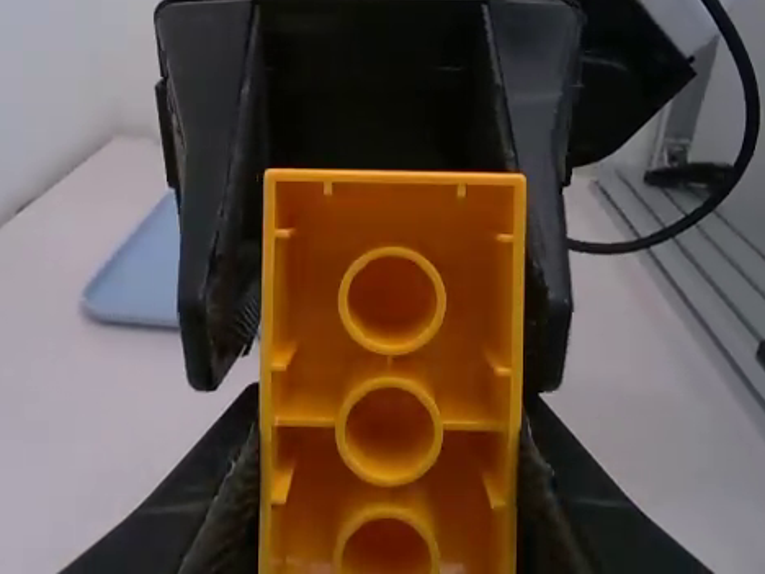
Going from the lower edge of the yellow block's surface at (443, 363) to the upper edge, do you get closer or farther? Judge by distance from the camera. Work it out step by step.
Normal (right, down, forward): (0.02, 0.12, -0.99)
Result: Closer
